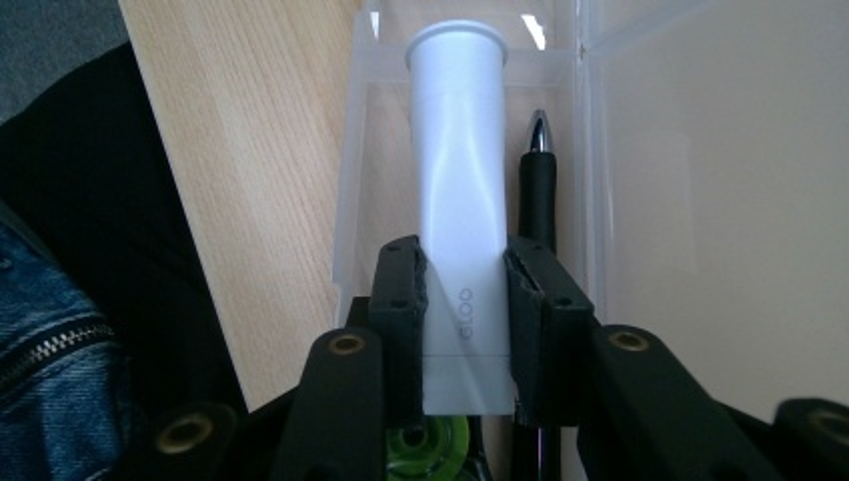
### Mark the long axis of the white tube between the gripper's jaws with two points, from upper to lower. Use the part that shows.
<458, 20> and <469, 414>

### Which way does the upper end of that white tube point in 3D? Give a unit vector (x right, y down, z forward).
x=-0.01, y=-0.99, z=0.12

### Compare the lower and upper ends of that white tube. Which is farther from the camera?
The upper end

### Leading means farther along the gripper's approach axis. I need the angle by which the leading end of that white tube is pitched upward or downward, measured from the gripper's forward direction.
65° upward

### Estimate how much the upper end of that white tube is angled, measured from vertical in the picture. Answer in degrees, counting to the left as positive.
2

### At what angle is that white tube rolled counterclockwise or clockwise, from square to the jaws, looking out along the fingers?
1° counterclockwise

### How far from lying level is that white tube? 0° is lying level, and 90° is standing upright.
3°

